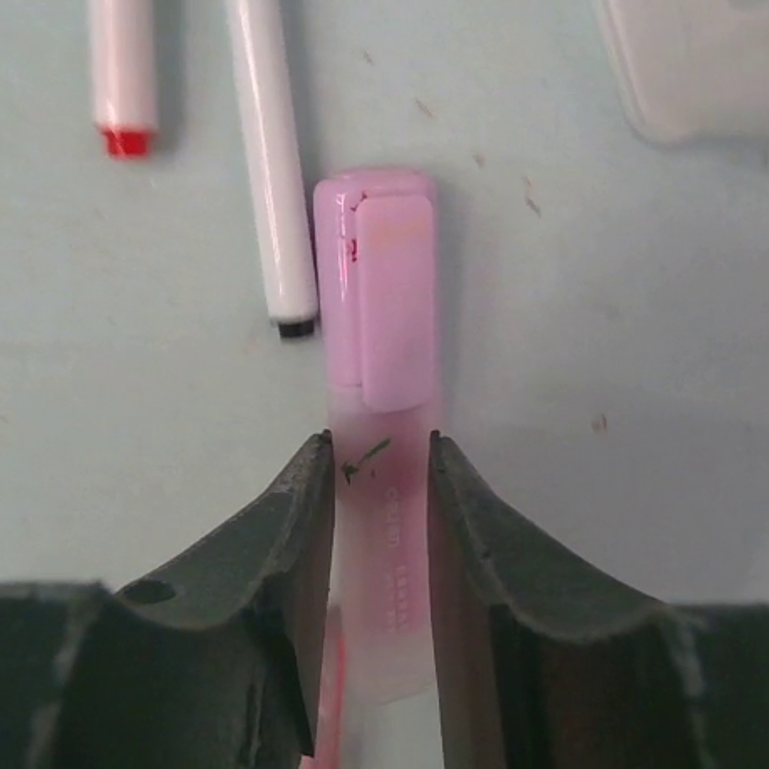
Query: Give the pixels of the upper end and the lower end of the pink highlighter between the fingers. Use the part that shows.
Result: (377, 169) and (386, 702)
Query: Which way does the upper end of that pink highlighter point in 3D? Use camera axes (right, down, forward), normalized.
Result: (-0.01, -0.94, -0.34)
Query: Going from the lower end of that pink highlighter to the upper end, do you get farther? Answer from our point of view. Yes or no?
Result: no
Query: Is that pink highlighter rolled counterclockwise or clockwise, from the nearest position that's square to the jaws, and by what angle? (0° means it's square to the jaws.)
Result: CCW by 1 degree
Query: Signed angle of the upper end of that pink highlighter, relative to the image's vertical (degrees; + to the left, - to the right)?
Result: 1
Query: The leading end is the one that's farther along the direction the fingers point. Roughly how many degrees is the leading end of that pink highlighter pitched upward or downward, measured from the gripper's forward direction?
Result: up by 57 degrees
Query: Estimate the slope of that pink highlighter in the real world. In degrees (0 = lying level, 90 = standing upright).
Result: 0 degrees
